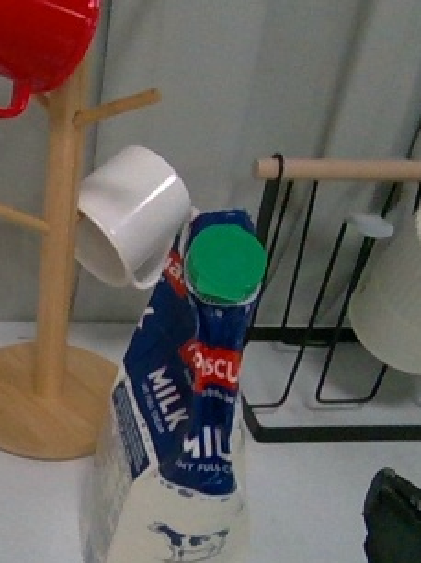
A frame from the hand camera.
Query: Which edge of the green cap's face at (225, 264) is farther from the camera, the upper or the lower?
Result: the upper edge
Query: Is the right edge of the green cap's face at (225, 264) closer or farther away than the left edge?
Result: farther away
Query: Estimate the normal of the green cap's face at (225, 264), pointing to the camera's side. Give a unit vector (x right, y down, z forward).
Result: (0.20, -0.48, -0.85)
